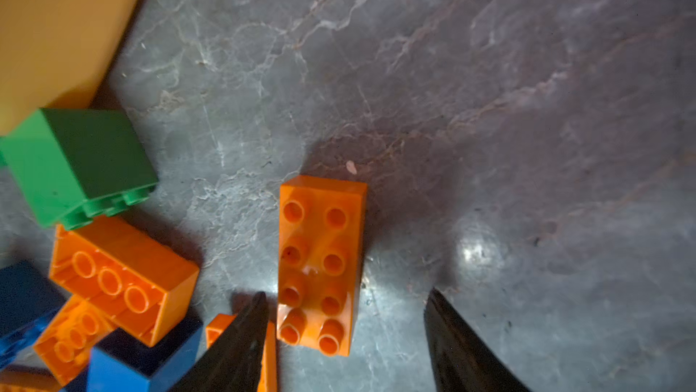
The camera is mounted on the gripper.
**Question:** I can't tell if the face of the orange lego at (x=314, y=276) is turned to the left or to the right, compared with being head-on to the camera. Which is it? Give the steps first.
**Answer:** Normal (right, down, forward): (-0.14, 0.18, -0.97)
Result: Left.

